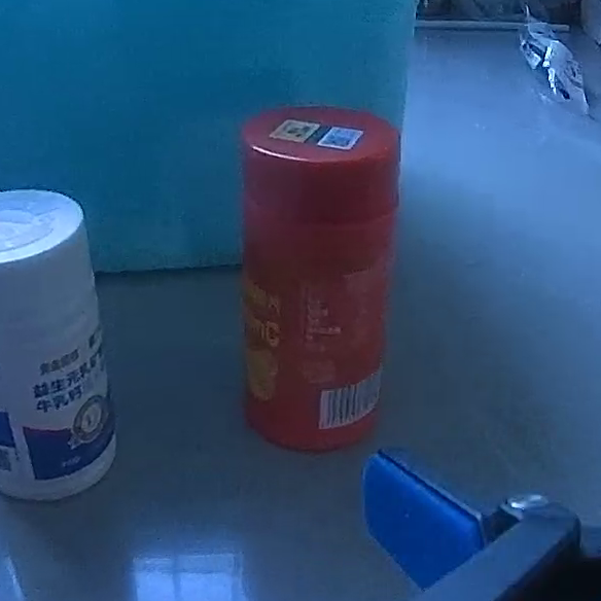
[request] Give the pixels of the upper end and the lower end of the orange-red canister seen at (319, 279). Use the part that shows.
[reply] (325, 106) and (306, 452)
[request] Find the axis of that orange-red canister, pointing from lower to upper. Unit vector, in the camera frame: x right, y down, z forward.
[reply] x=0.04, y=-0.87, z=-0.49
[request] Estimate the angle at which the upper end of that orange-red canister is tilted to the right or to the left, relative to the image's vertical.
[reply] 3° right
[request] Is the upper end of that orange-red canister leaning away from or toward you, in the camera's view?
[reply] Toward
